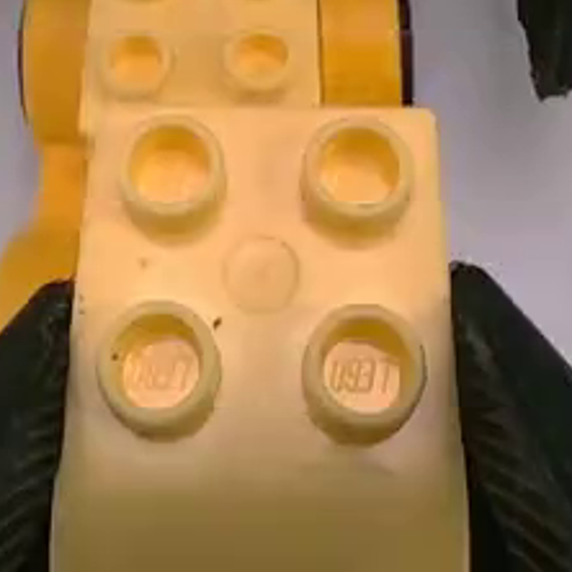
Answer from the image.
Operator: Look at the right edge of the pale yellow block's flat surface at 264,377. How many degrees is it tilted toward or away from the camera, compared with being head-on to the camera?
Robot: toward by 1°
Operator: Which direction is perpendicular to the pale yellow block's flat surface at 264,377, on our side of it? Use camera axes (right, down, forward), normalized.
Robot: x=0.00, y=-0.20, z=-0.98
